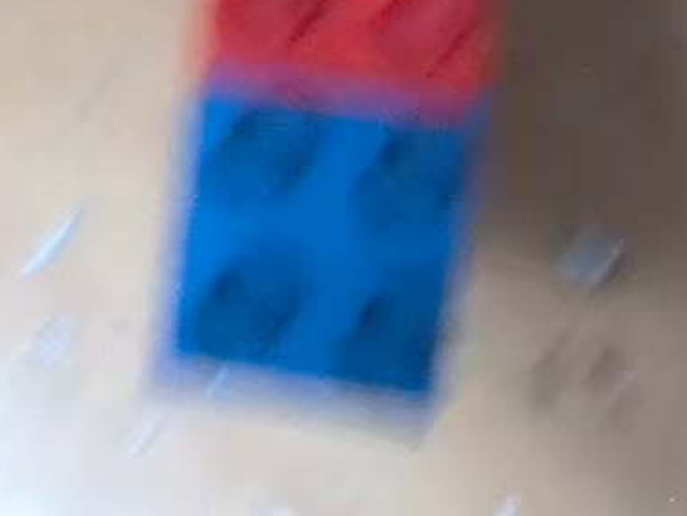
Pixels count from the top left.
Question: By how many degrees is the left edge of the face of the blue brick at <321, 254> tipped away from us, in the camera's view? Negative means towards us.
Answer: 2

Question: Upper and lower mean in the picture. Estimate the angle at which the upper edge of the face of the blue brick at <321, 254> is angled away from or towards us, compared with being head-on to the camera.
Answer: towards by 4 degrees

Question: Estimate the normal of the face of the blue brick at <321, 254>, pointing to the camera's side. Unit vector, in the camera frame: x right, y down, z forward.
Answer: [-0.02, 0.07, -1.00]

